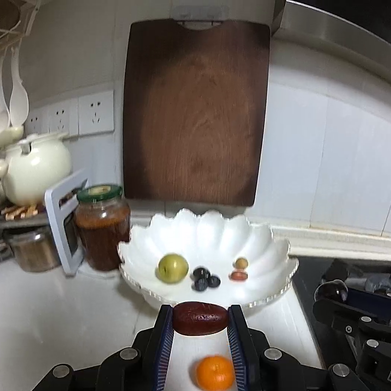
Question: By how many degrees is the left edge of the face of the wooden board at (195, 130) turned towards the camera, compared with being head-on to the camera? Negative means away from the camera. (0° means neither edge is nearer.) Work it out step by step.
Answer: Normal (right, down, forward): x=-0.07, y=0.29, z=-0.96
Result: -4

